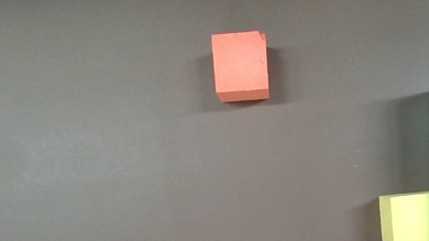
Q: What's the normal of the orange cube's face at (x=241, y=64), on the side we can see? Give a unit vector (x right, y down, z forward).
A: (-0.13, -0.07, -0.99)
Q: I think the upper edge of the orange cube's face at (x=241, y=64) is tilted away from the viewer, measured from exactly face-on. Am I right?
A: Yes
